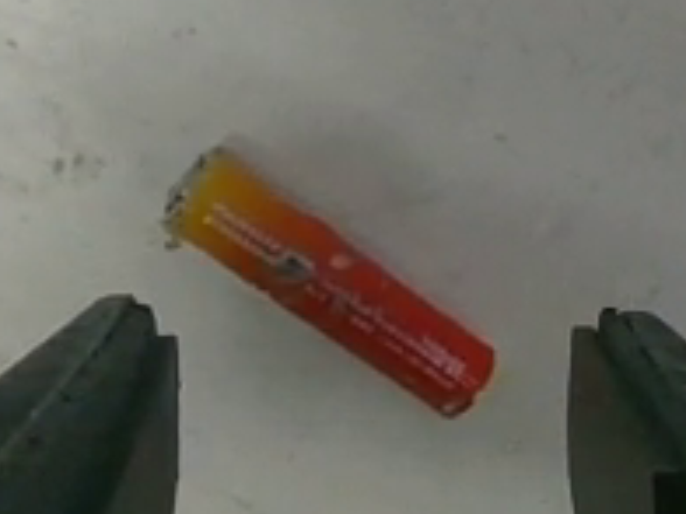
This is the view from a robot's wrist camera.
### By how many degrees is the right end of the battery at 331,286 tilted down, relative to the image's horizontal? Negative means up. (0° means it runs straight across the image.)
35

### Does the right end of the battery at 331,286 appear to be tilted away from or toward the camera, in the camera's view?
Away

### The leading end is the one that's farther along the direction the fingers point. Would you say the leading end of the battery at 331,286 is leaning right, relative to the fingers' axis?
No

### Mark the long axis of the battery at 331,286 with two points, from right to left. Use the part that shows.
481,392 and 181,180

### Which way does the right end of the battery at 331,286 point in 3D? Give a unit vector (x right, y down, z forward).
x=0.80, y=0.57, z=0.19

